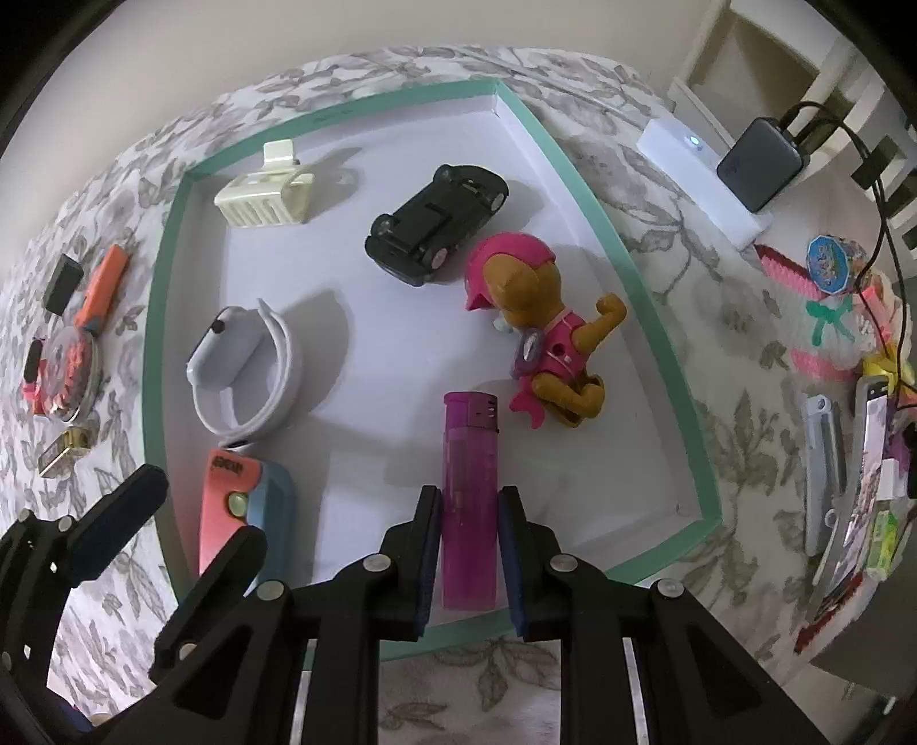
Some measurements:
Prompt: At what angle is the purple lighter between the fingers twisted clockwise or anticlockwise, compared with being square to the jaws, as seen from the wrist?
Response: 2 degrees clockwise

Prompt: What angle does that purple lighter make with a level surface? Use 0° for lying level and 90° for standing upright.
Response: 0 degrees

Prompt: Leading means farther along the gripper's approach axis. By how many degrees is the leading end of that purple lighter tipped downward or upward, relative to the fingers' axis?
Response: 63 degrees up

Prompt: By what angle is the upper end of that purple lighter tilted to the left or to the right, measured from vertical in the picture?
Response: 2 degrees right

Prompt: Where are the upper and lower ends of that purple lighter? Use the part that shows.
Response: 473,391 and 465,610

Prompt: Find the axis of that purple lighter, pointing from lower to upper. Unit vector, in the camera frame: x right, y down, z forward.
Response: x=0.04, y=-0.95, z=0.30

